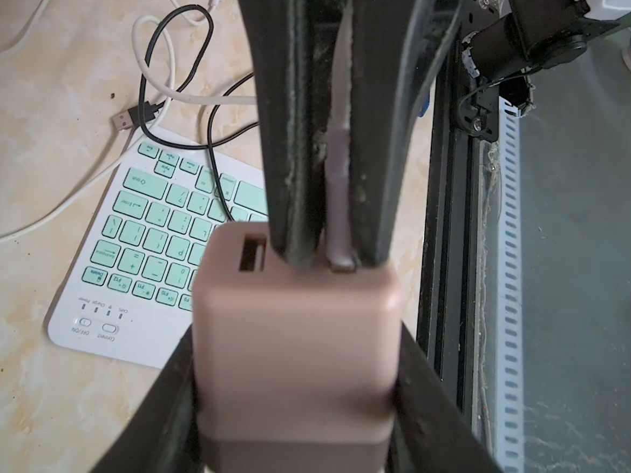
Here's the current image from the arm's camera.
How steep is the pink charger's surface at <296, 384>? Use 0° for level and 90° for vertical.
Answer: 40 degrees
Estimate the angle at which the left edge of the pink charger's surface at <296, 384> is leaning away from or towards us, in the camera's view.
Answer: 1 degree towards
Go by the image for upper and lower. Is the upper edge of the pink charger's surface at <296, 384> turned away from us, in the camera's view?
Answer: no
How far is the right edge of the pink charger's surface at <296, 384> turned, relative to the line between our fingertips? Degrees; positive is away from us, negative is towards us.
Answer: 0
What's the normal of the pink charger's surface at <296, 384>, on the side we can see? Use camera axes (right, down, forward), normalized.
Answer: (0.06, 0.50, -0.87)
